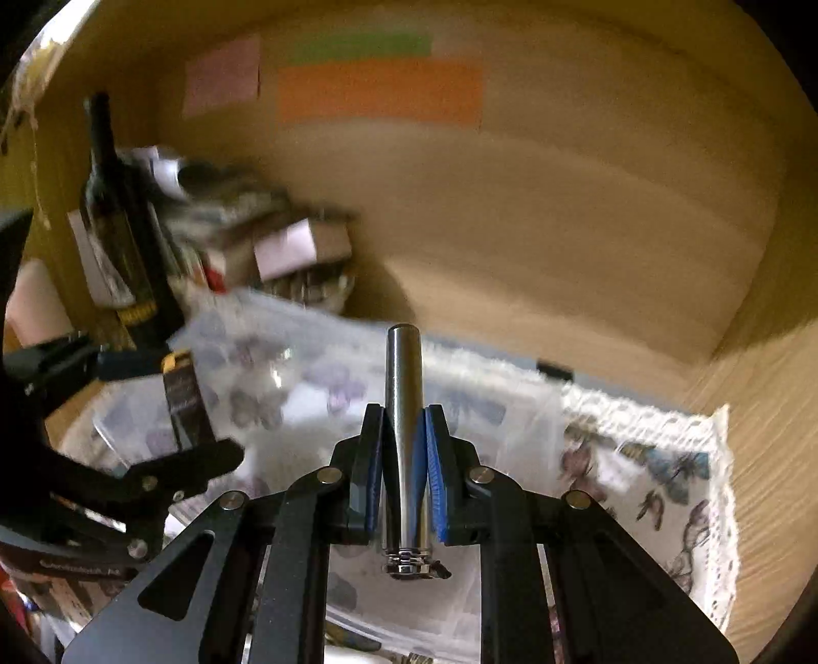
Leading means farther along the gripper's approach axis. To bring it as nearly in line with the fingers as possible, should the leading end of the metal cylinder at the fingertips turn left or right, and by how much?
0 degrees
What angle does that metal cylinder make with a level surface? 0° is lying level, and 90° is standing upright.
9 degrees
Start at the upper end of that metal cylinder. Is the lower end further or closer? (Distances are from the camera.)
closer
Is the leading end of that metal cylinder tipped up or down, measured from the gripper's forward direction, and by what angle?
35 degrees up
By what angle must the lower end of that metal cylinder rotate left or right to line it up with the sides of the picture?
0 degrees
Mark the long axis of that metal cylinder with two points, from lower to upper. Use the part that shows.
x=405, y=578 and x=404, y=324
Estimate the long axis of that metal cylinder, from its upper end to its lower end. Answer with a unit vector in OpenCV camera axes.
x=0.01, y=0.75, z=-0.66
